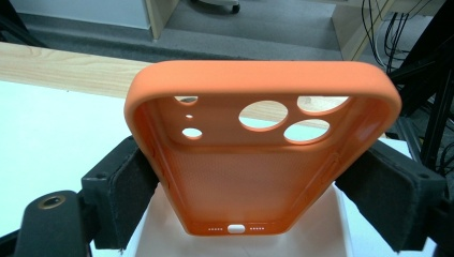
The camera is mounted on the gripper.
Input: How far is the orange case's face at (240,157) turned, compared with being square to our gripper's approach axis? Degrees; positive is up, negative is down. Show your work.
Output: Normal (right, down, forward): [0.00, 0.76, -0.65]
Fingers: [-0.01, -0.31, 0.95]
Result: -32
